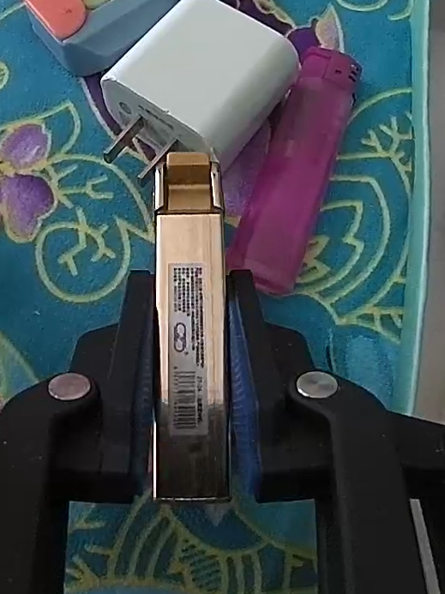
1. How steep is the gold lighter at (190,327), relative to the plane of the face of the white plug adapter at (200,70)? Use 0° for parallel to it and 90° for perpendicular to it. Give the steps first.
Ends: upper (186,151); lower (194,500)
Axis, lower to upper (right, down, forward): x=-0.05, y=-0.94, z=0.35
Other normal: x=0.05, y=-0.19, z=-0.98
Result: 9°
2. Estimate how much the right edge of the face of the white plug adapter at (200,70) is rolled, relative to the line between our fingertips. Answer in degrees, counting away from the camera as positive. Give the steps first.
Normal (right, down, forward): x=0.05, y=-0.19, z=-0.98
Line between the fingertips: x=1.00, y=-0.01, z=0.08
Result: -1
